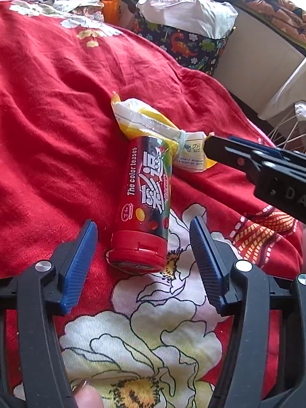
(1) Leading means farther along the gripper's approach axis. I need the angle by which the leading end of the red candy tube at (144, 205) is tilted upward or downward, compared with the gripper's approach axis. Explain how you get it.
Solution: Ends: upper (151, 136); lower (136, 273)
Axis, lower to upper (right, down, forward): (0.08, -0.89, 0.45)
Fingers: (-0.06, -0.40, 0.91)
Result: up by 40°
